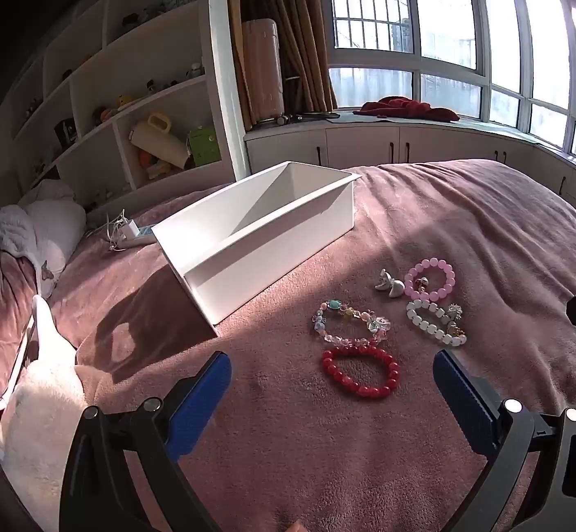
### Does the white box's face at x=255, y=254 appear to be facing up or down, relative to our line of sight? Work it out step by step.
Normal (right, down, forward): x=0.64, y=0.44, z=-0.63
Result: Down.

